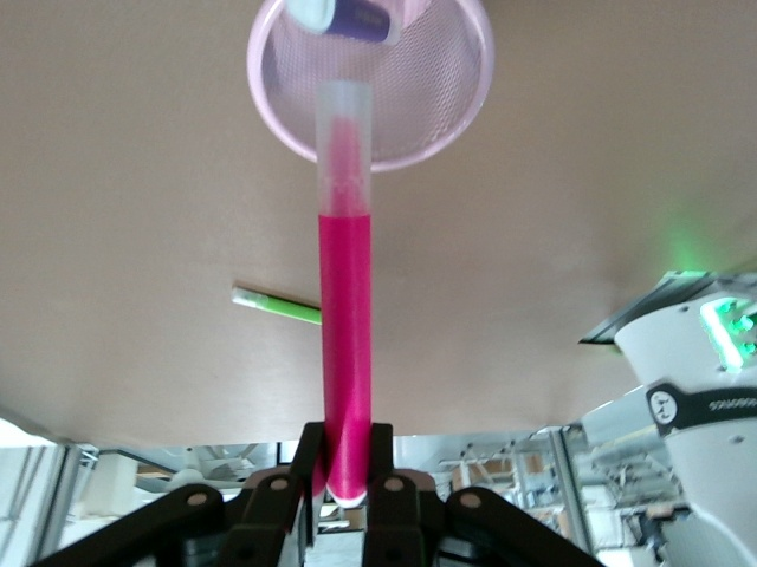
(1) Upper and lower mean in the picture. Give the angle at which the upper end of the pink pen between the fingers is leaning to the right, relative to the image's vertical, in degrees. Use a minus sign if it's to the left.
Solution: -1
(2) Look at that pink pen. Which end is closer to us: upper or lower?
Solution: Upper
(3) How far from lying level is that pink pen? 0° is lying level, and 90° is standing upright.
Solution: 43°
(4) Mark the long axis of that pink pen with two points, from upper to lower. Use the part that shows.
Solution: [344, 82] and [349, 507]
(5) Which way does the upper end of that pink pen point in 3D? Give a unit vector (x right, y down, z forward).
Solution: [0.01, -0.96, -0.28]
